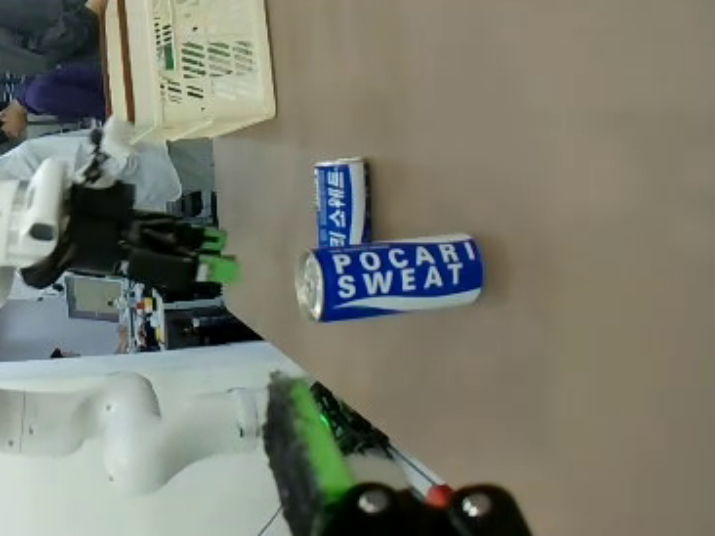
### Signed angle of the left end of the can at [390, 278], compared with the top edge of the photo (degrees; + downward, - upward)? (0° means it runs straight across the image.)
7

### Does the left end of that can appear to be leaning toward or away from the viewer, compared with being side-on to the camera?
Toward

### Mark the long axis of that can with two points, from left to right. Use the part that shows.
[297, 289] and [482, 266]

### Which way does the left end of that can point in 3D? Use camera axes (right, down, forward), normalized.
(-0.95, 0.10, -0.31)

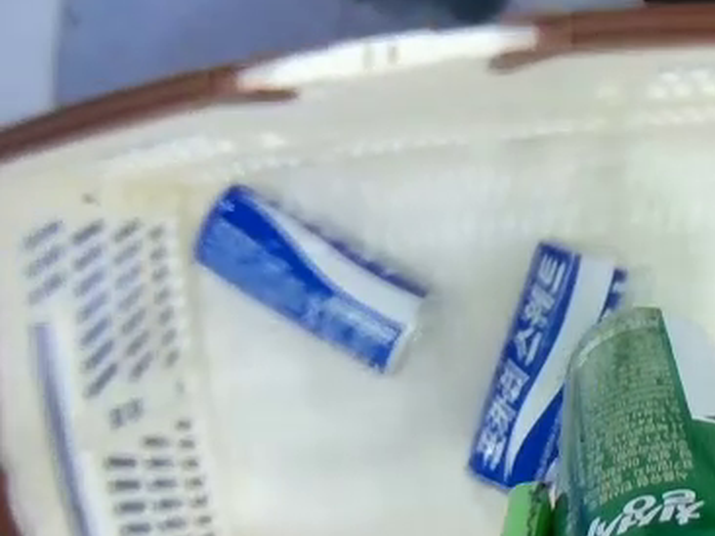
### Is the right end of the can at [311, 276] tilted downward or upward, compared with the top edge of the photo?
Down

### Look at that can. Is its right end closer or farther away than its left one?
Closer

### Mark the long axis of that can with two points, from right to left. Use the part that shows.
[414, 338] and [209, 212]

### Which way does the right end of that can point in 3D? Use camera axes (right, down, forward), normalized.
(0.84, 0.49, -0.25)

